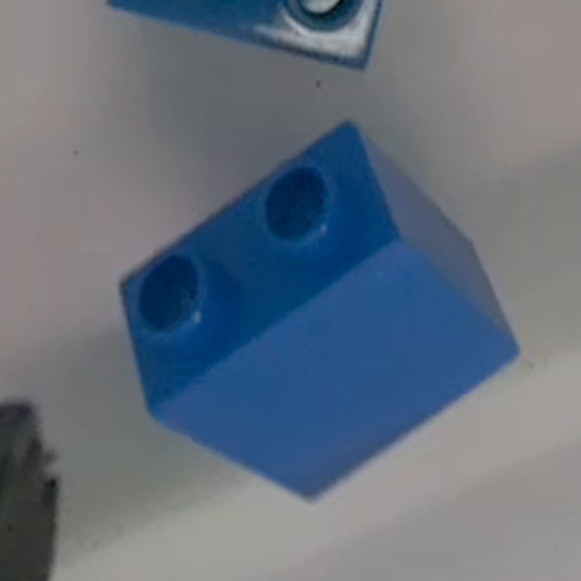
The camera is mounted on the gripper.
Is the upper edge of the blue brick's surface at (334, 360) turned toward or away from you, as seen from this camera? toward
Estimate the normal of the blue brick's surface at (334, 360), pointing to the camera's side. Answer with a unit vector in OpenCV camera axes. [0.26, 0.74, -0.62]
